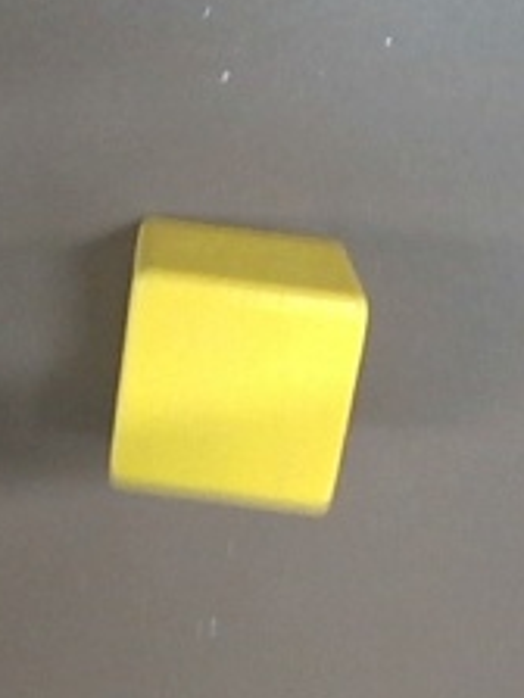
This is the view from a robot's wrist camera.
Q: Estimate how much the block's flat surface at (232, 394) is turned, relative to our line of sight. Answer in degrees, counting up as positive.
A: -21
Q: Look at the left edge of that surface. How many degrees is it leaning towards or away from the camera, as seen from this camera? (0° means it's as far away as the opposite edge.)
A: 0°.
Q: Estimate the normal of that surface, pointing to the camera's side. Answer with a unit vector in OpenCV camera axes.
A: [0.02, 0.32, -0.95]
